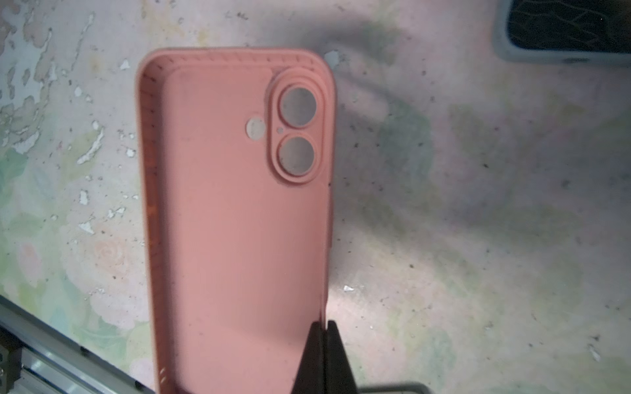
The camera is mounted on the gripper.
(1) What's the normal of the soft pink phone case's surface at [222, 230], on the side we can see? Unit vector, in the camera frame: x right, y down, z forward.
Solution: x=-0.18, y=0.15, z=-0.97
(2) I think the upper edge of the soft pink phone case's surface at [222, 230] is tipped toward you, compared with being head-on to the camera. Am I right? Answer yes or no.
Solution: Yes.
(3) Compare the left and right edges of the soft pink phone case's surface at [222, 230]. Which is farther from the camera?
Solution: Left.
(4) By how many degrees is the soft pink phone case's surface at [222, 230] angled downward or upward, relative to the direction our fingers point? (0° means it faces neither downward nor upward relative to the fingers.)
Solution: Up by 16 deg.
